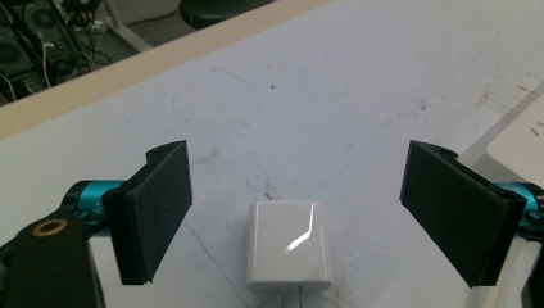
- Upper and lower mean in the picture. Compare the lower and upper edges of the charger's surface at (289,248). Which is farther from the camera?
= the upper edge
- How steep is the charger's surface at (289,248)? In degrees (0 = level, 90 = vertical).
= 1°
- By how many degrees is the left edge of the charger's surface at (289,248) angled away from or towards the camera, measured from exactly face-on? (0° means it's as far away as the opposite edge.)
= 4° towards the camera
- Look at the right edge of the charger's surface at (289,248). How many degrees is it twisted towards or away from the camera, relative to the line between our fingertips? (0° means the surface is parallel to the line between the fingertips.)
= 1° away from the camera
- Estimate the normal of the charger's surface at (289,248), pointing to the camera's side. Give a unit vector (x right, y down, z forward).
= x=0.02, y=-0.60, z=-0.80
